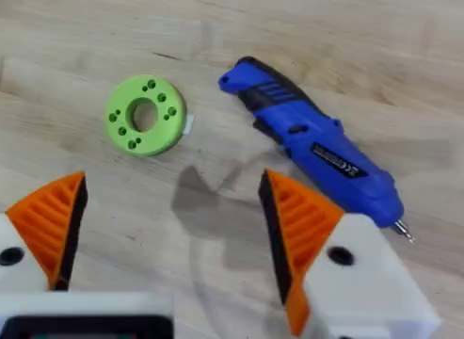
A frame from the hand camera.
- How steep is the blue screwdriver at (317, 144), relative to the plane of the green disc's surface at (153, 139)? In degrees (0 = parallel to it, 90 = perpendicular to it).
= 0°.
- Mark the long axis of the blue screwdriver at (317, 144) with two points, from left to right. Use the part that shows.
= (235, 63) and (415, 240)
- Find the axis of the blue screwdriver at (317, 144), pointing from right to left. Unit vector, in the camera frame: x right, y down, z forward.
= [-0.67, -0.74, 0.05]
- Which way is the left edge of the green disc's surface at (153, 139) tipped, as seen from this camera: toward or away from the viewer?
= Away.
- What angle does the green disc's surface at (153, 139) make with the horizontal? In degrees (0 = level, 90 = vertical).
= 1°.
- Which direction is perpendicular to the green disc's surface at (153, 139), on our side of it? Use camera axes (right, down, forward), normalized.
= [-0.09, 0.00, -1.00]
